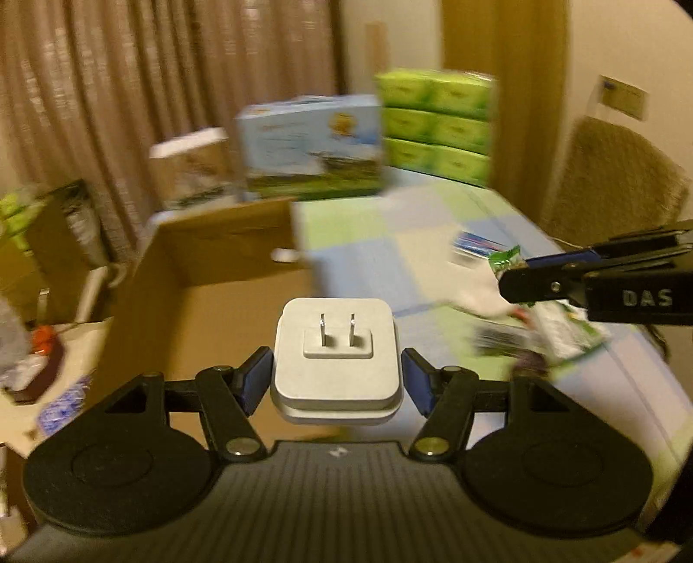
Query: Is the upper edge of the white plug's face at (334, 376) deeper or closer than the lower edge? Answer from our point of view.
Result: Deeper
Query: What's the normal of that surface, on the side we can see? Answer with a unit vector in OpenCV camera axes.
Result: (0.02, -0.77, -0.64)
